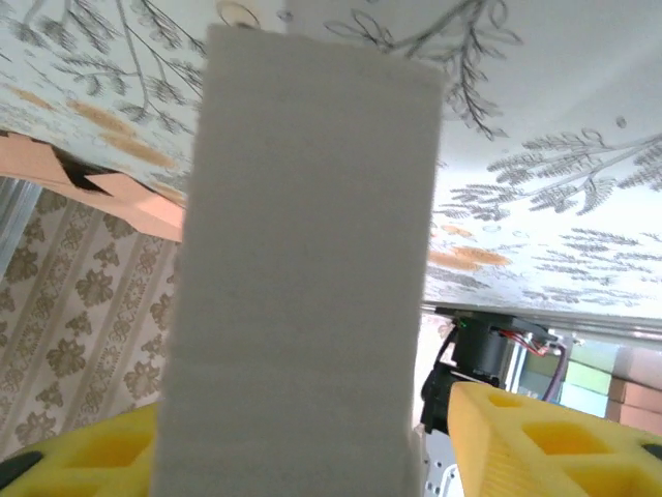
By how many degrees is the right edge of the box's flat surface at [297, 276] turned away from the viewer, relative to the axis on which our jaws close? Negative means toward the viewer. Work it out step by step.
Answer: Normal (right, down, forward): x=0.10, y=0.03, z=-0.99
Line between the fingertips: x=1.00, y=-0.02, z=-0.01
Result: 6
